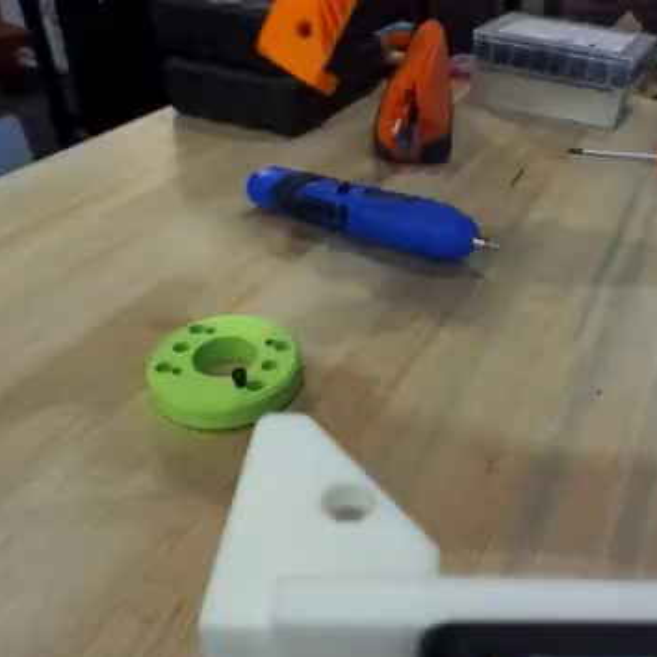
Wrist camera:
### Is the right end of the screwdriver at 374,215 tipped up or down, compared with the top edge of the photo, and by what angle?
14° down

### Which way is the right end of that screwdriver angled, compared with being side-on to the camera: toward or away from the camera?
toward the camera

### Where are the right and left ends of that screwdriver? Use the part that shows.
497,245 and 246,183

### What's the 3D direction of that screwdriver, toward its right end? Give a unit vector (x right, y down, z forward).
x=0.84, y=0.27, z=-0.47

